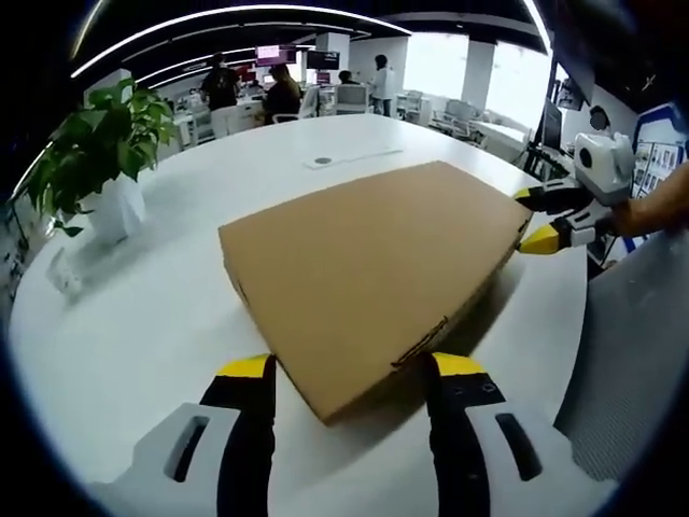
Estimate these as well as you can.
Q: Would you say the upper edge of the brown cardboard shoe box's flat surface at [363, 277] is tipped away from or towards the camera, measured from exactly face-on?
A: Away.
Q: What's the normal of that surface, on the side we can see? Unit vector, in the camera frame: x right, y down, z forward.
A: (0.04, -0.70, -0.72)
